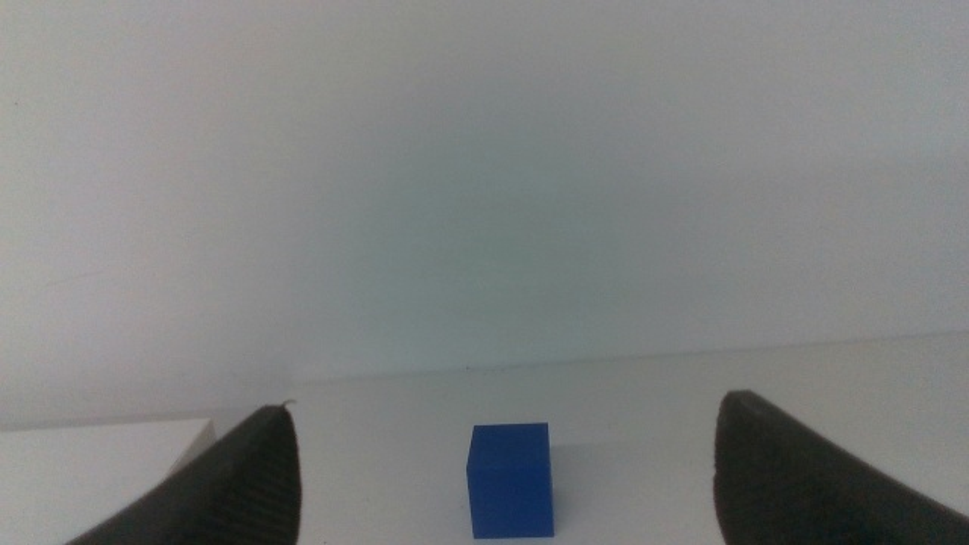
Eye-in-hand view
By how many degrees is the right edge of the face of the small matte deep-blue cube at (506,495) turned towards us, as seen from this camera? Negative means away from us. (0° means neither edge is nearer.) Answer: 1
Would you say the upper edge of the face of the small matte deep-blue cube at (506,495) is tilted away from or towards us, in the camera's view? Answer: towards
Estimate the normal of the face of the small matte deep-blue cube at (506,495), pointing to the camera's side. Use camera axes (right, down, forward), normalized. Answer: [-0.05, 0.30, -0.95]
